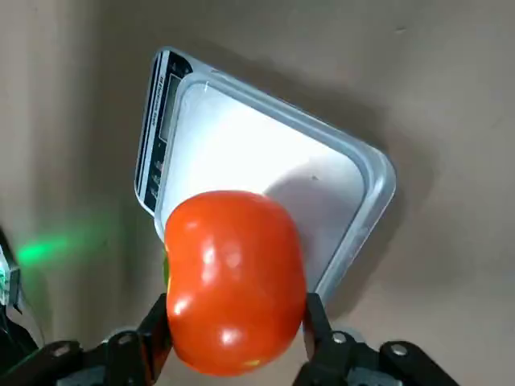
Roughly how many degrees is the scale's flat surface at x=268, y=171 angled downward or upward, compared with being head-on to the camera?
downward by 13 degrees
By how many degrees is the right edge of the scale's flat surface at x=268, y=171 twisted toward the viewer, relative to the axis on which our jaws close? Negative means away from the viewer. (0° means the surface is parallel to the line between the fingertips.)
33
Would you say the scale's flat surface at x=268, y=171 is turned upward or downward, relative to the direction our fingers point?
downward
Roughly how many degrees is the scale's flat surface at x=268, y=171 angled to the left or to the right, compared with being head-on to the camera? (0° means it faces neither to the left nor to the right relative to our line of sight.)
to the left by 32 degrees
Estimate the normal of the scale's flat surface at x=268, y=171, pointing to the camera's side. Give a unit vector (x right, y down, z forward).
x=-0.55, y=0.24, z=-0.80
